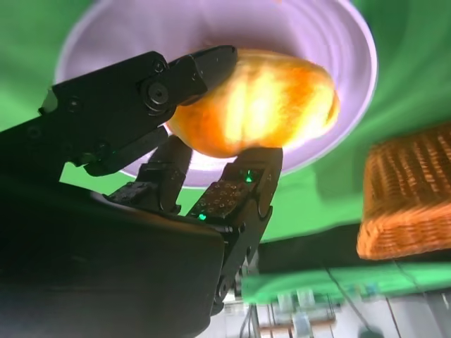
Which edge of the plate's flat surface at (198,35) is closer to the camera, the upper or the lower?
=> the upper edge
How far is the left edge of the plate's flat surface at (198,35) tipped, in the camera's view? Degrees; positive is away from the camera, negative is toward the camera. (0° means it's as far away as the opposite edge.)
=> -3
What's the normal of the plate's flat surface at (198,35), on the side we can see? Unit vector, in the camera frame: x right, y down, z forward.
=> (0.11, 0.85, -0.52)
